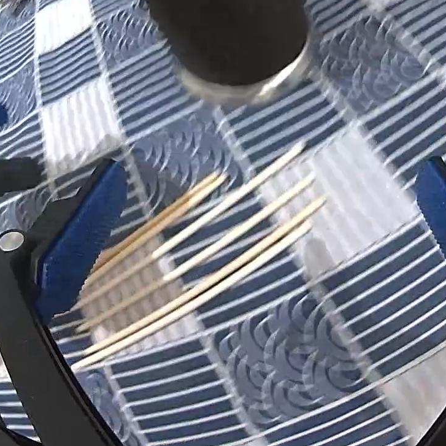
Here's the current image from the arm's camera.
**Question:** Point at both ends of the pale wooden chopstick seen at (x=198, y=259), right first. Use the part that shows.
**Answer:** (x=314, y=176) and (x=77, y=329)

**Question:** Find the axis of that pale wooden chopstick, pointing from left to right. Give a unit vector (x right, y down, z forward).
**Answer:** (0.81, -0.58, -0.13)

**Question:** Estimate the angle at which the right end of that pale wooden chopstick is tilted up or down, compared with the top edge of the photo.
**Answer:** 33° up

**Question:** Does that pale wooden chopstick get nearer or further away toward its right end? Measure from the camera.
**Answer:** nearer

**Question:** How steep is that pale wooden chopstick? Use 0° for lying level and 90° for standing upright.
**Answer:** 0°

